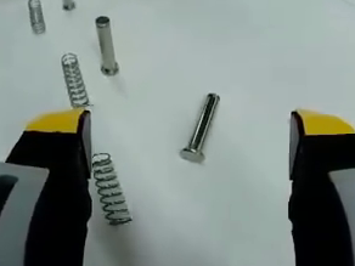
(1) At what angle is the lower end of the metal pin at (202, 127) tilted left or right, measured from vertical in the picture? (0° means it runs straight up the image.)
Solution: left by 20°
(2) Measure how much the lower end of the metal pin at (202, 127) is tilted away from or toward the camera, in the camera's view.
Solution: toward the camera by 26°
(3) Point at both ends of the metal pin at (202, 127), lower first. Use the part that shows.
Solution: (189, 161) and (214, 93)
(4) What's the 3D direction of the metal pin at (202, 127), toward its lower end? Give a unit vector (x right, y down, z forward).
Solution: x=-0.35, y=0.86, z=-0.38
